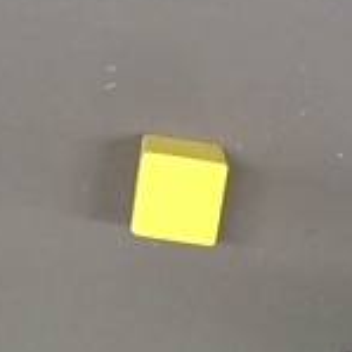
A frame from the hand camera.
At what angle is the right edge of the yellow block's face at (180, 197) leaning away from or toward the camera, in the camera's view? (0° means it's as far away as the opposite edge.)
away by 1 deg

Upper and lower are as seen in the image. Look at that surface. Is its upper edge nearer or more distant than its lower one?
nearer

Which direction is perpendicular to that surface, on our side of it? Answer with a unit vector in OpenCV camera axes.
[0.02, 0.23, -0.97]

